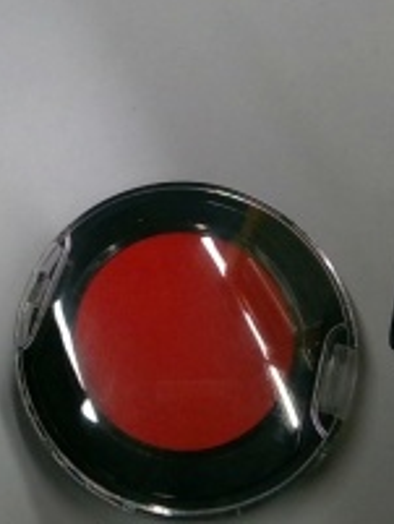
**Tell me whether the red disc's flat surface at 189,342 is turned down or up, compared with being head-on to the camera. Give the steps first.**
Normal (right, down, forward): [0.03, -0.34, -0.94]
Result: up

